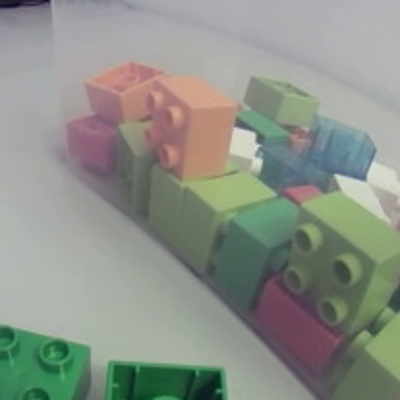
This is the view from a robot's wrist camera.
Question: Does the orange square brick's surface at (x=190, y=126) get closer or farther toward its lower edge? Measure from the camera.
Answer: farther

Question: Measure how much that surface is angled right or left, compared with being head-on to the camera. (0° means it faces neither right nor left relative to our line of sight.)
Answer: left by 51 degrees

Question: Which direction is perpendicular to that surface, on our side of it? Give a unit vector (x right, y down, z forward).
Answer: (-0.75, 0.31, -0.58)

